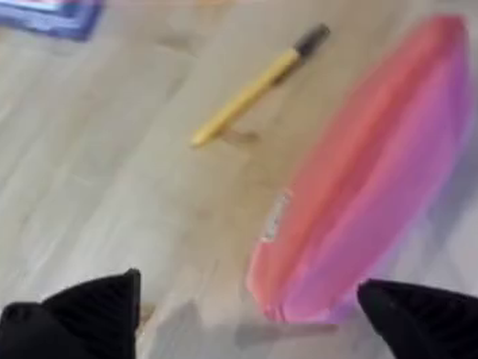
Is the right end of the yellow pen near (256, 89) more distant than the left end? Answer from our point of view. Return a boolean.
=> true
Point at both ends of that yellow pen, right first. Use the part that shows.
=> (327, 27) and (193, 144)
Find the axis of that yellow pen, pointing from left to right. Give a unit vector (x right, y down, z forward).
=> [0.74, -0.64, 0.21]
